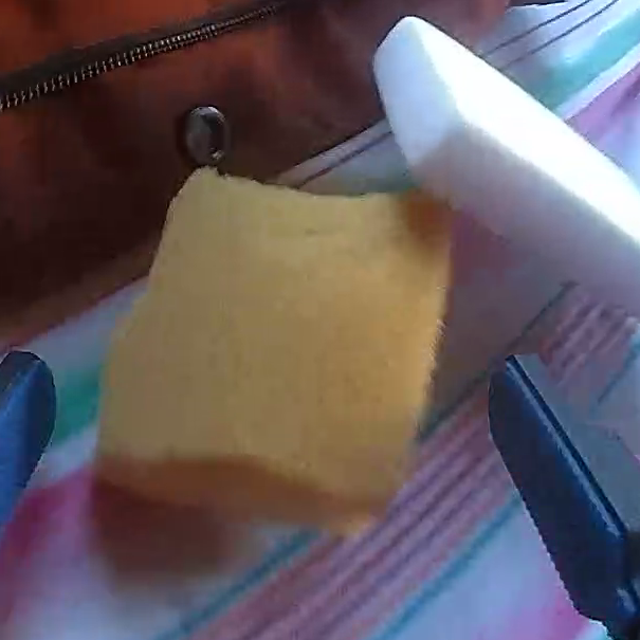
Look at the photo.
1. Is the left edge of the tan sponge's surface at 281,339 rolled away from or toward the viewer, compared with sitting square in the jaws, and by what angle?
Toward by 6°
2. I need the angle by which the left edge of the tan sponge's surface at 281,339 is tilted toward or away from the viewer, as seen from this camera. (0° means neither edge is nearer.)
Toward by 8°
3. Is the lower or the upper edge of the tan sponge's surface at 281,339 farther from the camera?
Upper
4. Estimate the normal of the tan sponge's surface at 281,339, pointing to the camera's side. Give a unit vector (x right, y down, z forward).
x=0.18, y=-0.40, z=-0.90
